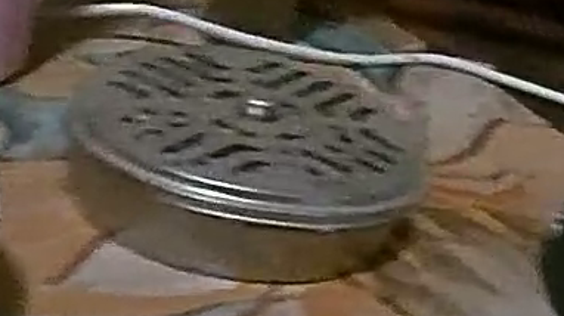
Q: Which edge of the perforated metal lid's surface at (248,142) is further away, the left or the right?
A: The right edge
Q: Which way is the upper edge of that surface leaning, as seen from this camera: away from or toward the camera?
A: Away
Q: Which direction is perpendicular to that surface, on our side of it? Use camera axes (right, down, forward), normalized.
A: x=0.26, y=-0.84, z=-0.47
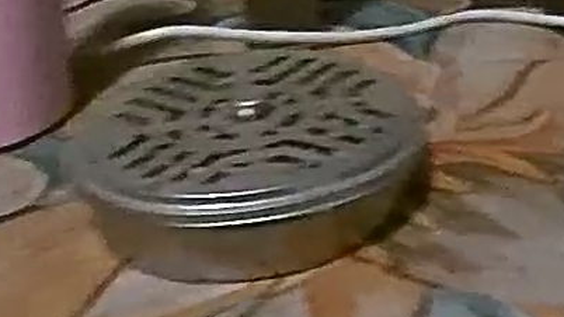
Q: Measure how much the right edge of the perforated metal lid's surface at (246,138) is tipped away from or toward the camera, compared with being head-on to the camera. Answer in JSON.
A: {"direction": "toward", "degrees": 4}
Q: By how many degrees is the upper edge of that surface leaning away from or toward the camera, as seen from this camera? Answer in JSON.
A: {"direction": "away", "degrees": 61}
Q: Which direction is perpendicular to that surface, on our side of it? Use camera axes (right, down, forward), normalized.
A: x=-0.01, y=-0.86, z=-0.51
